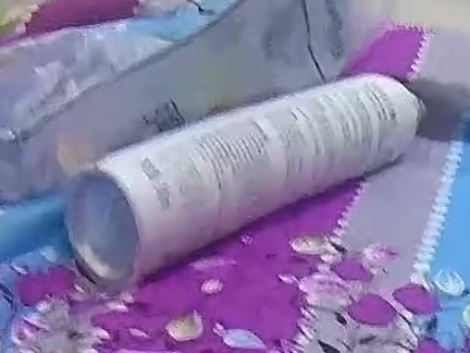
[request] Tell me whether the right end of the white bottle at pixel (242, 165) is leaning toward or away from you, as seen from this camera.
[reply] away from me
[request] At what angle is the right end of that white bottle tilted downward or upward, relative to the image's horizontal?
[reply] upward by 22 degrees
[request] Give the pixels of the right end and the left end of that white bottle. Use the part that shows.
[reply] (420, 103) and (72, 246)
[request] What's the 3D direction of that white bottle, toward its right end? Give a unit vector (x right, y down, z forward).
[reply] (0.70, -0.27, 0.66)
